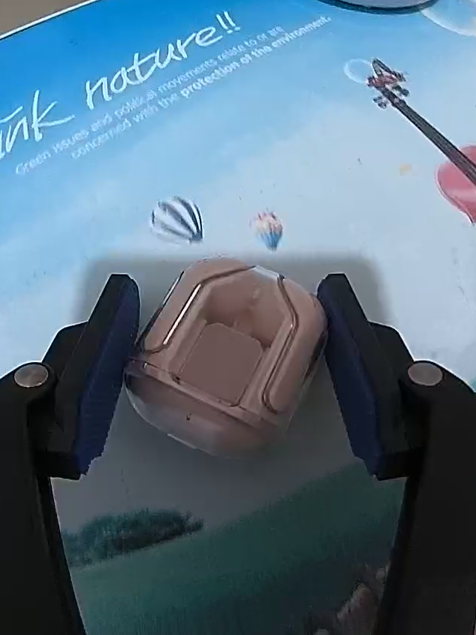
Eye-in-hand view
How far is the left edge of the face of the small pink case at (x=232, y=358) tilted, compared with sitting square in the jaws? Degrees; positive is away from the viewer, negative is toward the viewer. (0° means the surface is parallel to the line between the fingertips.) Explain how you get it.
Normal (right, down, forward): [0.07, -0.34, -0.94]
Line between the fingertips: [1.00, 0.00, 0.04]
Result: -2
